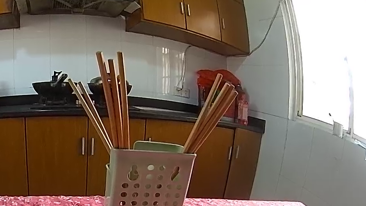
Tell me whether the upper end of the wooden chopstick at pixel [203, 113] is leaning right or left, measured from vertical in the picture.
right
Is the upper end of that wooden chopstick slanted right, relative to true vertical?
yes
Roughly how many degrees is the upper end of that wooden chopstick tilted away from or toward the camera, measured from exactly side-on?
4° away from the camera
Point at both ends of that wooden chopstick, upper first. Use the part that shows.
[220, 73] and [184, 152]
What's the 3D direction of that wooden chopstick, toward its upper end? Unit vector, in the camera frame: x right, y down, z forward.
x=0.45, y=-0.89, z=0.06
